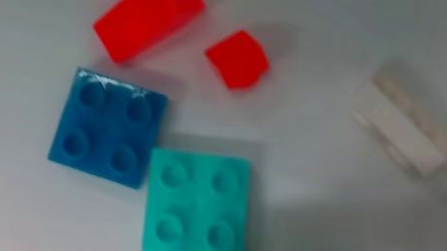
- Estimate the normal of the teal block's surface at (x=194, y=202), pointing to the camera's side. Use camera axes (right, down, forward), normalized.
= (0.11, -0.04, -0.99)
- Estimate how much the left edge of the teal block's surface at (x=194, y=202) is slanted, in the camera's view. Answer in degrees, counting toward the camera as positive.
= 3
